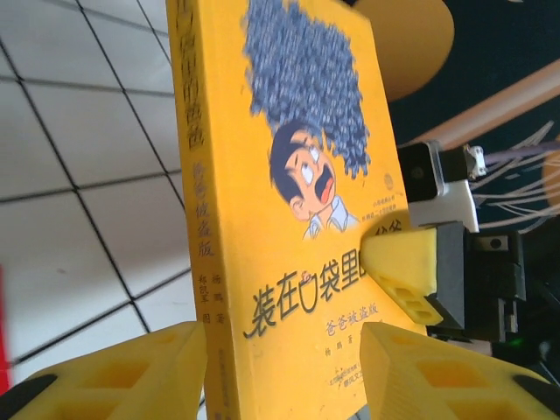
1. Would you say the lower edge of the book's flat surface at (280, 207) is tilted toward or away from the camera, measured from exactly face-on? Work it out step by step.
Normal (right, down, forward): [0.72, -0.15, -0.68]
Result: Toward the camera
